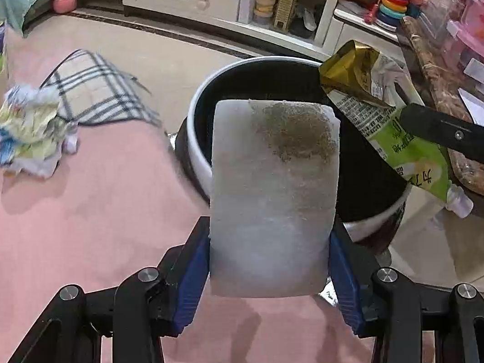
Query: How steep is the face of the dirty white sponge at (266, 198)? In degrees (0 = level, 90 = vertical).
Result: 45°
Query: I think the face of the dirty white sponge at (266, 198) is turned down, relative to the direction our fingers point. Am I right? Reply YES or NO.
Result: NO
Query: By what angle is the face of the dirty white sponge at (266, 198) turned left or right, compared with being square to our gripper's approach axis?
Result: right by 1°
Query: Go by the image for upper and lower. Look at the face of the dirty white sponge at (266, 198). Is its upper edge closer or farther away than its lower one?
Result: closer
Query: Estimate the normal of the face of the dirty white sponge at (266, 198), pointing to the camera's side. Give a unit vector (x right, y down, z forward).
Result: (-0.05, 0.17, -0.98)
